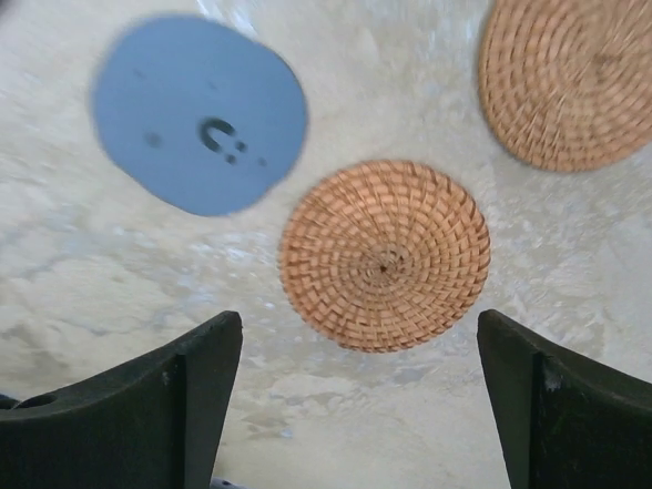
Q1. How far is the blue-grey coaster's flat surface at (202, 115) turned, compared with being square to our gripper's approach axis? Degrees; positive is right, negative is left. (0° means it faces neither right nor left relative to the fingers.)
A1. 4

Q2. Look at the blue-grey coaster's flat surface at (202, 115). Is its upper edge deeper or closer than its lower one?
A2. Closer

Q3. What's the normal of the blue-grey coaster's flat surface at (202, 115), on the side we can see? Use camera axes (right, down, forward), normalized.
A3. [-0.02, 0.39, -0.92]

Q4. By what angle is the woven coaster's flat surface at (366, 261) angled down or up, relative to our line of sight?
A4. Down by 26°

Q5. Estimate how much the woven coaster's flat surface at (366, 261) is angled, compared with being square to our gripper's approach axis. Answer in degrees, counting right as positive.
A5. 3

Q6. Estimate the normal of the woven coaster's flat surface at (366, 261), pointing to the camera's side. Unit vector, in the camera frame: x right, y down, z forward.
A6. [-0.03, 0.41, -0.91]

